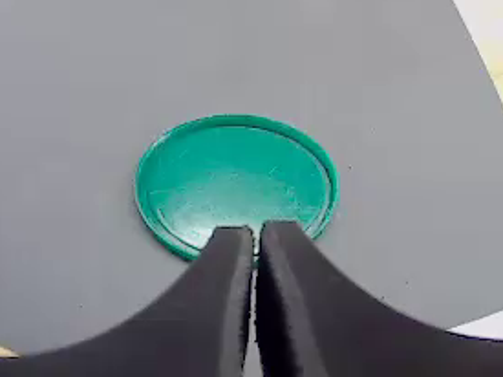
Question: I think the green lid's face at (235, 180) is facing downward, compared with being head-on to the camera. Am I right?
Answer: No.

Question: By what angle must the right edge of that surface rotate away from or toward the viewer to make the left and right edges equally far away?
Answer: Turn it 1° toward the viewer.

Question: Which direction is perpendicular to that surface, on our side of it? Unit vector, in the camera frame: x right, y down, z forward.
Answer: [0.03, -0.58, -0.81]

